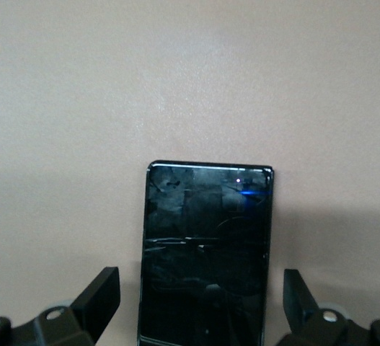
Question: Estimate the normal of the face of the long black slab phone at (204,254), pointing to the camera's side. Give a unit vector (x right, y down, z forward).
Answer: (-0.21, -0.01, -0.98)

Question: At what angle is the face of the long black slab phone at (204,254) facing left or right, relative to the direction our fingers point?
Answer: 6 deg left

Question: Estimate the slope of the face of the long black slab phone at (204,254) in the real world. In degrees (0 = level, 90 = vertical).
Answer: 1 deg

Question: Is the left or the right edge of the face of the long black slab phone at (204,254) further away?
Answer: left

